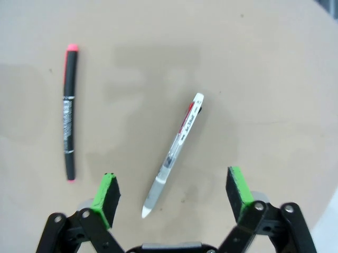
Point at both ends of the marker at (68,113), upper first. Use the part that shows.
(73,44) and (71,182)
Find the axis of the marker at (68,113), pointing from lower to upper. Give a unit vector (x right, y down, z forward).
x=0.11, y=-0.97, z=-0.21
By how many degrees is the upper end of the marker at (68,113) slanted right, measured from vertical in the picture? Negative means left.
1
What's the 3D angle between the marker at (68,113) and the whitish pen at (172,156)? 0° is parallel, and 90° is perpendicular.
17 degrees
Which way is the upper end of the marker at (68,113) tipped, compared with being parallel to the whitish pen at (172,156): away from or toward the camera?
Away from the camera
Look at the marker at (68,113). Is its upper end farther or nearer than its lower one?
Nearer
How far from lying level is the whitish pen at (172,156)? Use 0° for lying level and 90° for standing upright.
3 degrees
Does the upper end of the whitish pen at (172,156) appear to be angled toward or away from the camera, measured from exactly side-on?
Toward the camera
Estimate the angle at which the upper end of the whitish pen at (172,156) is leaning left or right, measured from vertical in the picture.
Right by 25 degrees
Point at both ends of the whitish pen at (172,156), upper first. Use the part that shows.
(200,93) and (142,217)
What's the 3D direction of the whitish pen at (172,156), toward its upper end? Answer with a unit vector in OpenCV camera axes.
x=0.39, y=-0.90, z=-0.21
